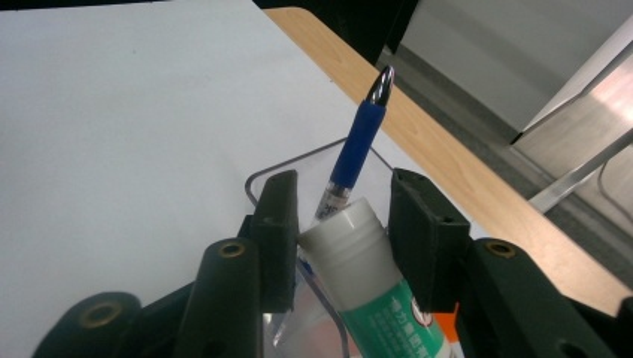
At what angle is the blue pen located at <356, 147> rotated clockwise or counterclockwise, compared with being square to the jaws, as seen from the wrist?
clockwise by 20 degrees
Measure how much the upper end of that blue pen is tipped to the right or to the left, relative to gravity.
to the left by 1 degree
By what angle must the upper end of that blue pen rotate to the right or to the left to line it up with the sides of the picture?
turn it to the left by 23 degrees
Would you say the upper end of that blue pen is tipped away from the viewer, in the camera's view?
no
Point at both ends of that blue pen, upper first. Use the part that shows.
<391, 66> and <324, 223>
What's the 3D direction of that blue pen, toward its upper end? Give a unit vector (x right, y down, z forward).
[0.35, -0.88, -0.32]
